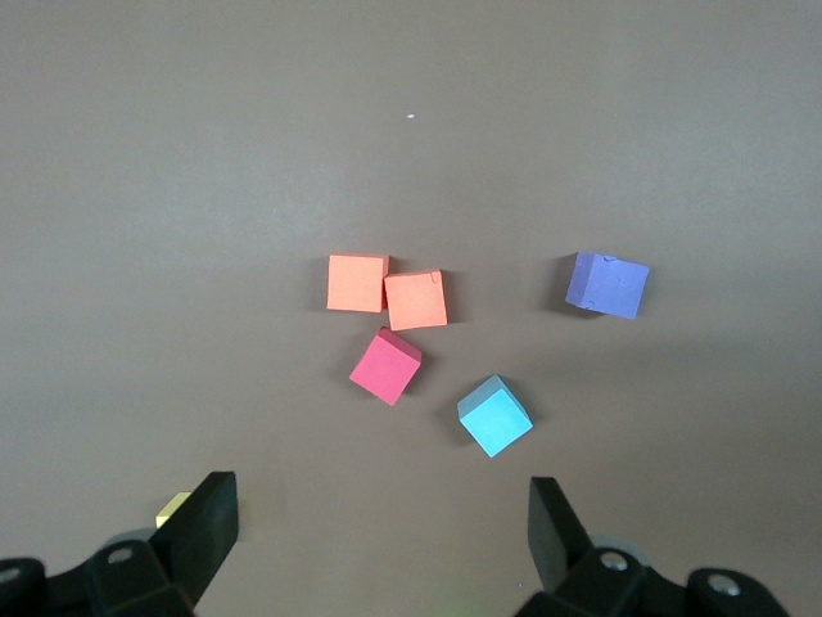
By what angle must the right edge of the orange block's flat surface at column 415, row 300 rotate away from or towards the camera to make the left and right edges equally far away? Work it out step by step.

Normal (right, down, forward): x=-0.04, y=0.14, z=-0.99
Result: Turn it 2° away from the camera

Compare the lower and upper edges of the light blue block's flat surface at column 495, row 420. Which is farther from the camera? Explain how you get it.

Normal (right, down, forward): x=-0.05, y=0.12, z=-0.99
Result: The lower edge

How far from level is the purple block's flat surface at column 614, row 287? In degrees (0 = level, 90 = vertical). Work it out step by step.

Normal (right, down, forward): x=-0.04, y=0.13, z=-0.99
Up: x=-0.04, y=0.14, z=-0.99
Result: 0°

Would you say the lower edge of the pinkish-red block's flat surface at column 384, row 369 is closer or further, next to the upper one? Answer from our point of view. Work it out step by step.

Normal (right, down, forward): x=-0.04, y=0.13, z=-0.99
Result: Further

